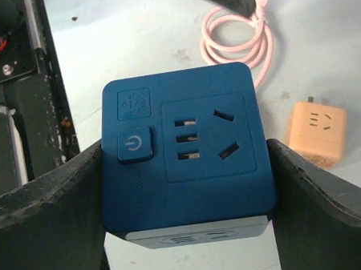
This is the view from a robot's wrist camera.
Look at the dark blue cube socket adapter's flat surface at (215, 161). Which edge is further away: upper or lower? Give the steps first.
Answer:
Normal (right, down, forward): [-0.13, -0.36, -0.93]
Result: the upper edge
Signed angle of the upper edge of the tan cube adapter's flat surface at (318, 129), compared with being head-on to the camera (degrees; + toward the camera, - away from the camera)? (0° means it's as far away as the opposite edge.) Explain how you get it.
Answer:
Normal (right, down, forward): [-0.05, -0.33, -0.94]
Result: -21
